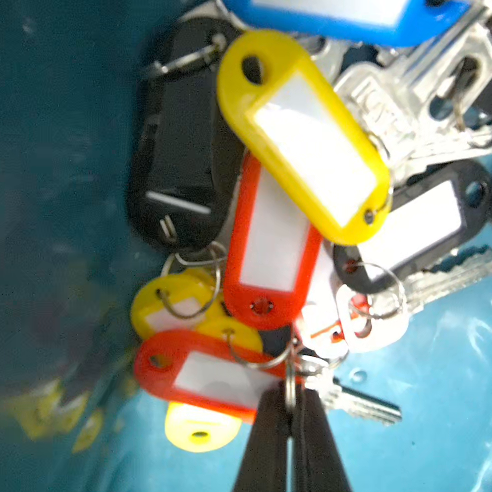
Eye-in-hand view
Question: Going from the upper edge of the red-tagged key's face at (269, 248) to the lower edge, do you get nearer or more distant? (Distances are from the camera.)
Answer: more distant

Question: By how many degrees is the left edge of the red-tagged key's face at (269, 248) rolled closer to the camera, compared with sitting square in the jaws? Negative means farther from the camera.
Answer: 7

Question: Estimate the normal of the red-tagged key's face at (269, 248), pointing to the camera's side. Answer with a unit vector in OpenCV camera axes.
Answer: (0.02, 0.39, -0.92)

